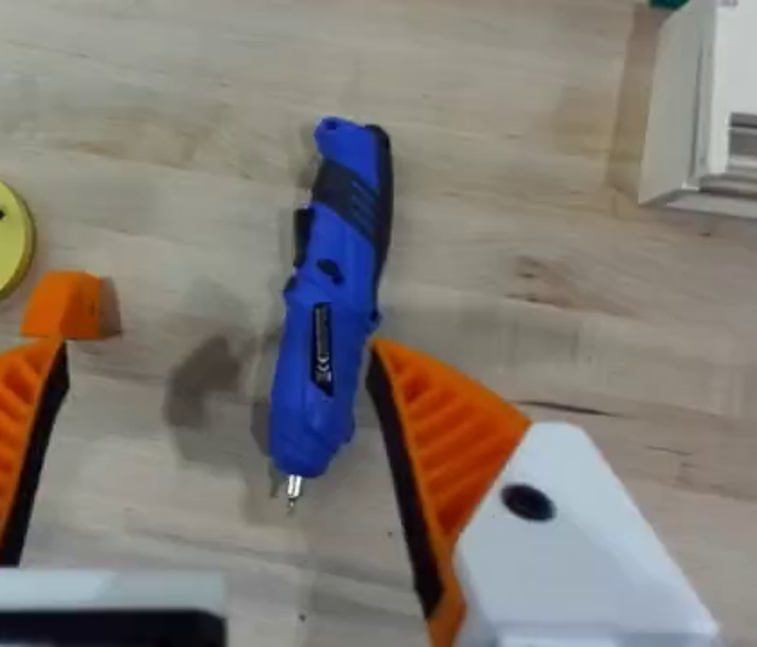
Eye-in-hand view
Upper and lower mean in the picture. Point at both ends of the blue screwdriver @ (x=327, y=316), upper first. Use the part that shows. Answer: (x=363, y=120) and (x=291, y=509)
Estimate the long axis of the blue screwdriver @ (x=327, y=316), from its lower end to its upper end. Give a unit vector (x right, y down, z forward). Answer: [0.17, -0.98, 0.13]
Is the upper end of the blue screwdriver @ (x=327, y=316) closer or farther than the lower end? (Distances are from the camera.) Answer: Farther
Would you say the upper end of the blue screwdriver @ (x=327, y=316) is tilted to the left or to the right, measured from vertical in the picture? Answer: Right
